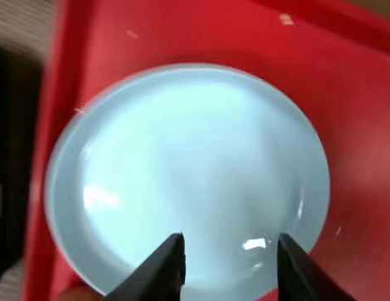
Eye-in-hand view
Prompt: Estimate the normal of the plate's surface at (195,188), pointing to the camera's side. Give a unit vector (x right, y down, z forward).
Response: [0.04, 0.29, -0.96]

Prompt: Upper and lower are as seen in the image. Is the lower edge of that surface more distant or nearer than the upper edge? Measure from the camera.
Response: more distant

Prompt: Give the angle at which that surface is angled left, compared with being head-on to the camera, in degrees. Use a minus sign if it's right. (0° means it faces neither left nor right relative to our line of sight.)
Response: -3

